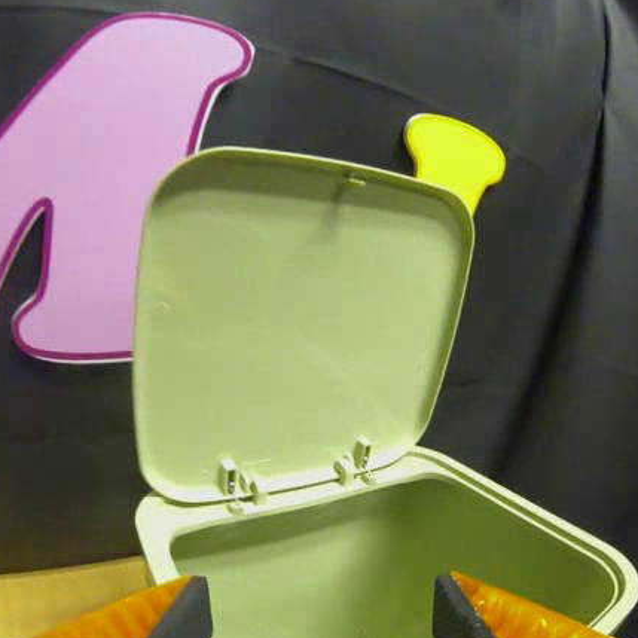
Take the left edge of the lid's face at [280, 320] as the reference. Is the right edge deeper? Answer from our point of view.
Yes.
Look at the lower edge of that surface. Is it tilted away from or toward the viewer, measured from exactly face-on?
Away from the viewer.
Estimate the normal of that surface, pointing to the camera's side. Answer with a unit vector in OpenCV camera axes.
(0.50, 0.22, -0.84)
